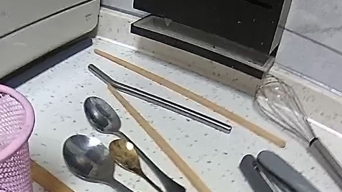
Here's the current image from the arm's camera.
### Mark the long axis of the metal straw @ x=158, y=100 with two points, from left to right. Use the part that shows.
x=85, y=73 and x=231, y=131

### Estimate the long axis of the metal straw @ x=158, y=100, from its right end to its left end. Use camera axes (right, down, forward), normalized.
[-0.89, -0.35, 0.29]

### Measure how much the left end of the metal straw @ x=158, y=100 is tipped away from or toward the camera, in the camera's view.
19° away

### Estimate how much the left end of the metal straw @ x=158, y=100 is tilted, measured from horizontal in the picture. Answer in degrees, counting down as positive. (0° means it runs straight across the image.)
-22

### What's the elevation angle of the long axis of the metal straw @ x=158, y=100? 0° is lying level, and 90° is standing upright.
0°

